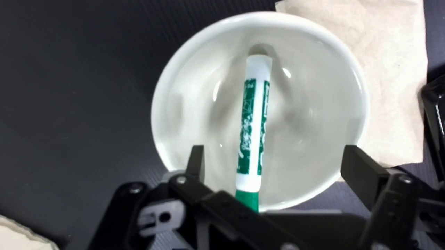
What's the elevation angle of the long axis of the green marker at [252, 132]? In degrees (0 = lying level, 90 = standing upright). 25°
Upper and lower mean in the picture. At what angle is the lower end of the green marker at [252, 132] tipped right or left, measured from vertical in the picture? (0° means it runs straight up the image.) left by 5°
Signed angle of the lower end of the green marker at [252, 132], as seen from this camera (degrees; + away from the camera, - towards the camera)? 2
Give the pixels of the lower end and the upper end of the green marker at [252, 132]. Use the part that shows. [245, 210] and [259, 54]
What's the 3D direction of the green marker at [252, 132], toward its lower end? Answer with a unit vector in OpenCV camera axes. [-0.09, 1.00, 0.01]
